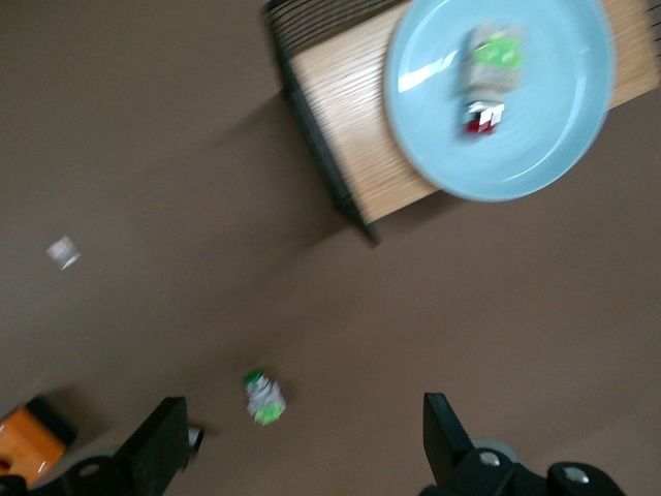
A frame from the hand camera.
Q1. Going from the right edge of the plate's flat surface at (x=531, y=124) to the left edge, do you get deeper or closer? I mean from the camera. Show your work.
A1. Normal (right, down, forward): [0.11, 0.21, -0.97]
Result: closer

